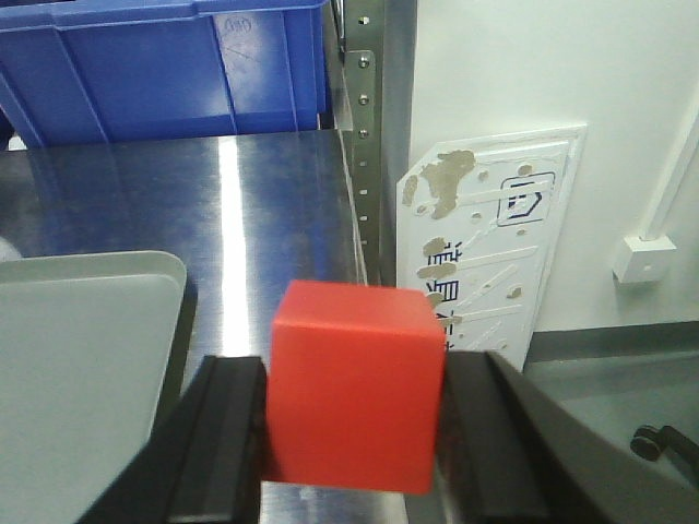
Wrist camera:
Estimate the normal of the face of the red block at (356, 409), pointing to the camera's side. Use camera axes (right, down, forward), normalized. (0.01, 0.22, -0.98)
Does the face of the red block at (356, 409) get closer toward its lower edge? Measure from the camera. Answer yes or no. no
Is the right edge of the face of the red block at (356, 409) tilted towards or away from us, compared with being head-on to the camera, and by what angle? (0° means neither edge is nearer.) away by 2 deg
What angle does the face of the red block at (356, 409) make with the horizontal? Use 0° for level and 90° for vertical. 61 deg
